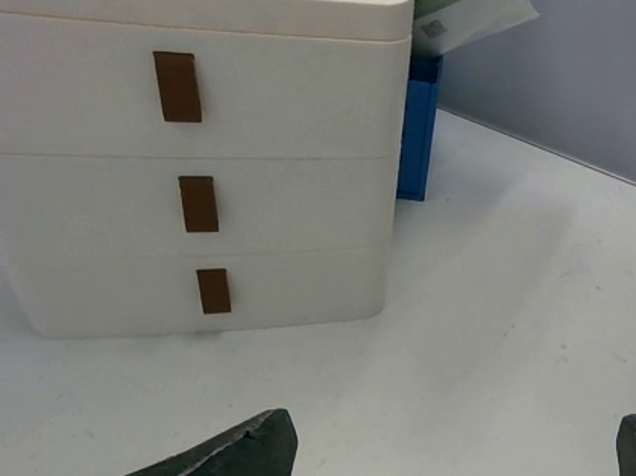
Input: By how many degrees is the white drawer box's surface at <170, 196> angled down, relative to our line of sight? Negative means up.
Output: 34
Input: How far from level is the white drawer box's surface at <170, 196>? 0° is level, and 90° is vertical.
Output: 90 degrees.
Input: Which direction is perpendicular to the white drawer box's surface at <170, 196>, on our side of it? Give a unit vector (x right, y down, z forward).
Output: (0.10, 0.60, -0.80)
